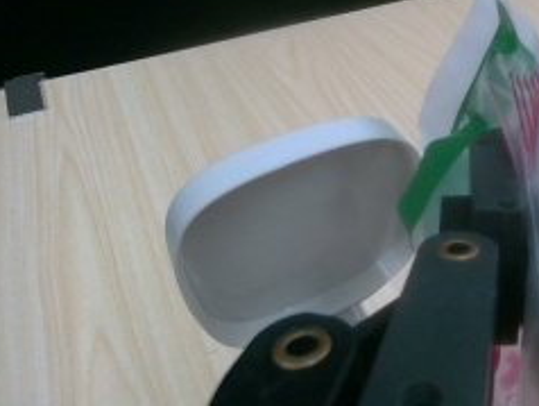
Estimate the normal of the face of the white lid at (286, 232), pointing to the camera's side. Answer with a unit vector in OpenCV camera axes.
[0.33, 0.70, -0.64]
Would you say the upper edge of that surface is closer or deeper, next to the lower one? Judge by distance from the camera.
Closer.
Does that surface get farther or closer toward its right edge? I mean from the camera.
Farther.
